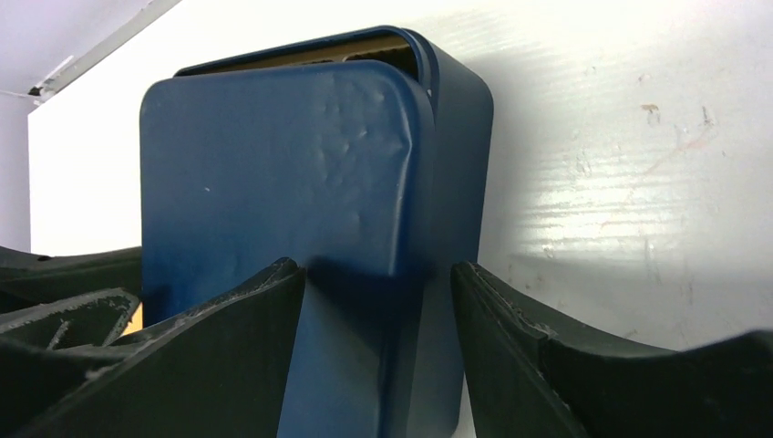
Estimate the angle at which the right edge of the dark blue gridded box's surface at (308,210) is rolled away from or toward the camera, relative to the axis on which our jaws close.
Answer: 35 degrees toward the camera
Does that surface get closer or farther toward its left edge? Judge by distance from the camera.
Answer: farther
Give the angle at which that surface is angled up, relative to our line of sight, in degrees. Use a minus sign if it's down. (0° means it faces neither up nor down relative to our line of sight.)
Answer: -1
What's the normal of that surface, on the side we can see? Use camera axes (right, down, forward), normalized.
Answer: (-0.56, 0.03, -0.83)
